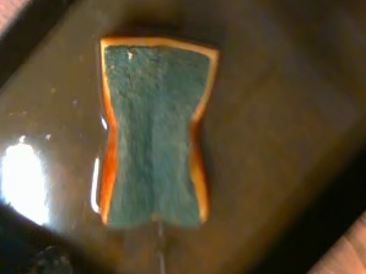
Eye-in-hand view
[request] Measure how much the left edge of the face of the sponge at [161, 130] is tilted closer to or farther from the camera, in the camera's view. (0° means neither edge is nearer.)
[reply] Closer by 1 degree.
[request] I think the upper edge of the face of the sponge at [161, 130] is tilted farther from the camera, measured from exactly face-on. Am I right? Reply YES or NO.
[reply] NO
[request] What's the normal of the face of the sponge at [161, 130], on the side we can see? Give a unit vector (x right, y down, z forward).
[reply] [0.06, 0.29, -0.96]
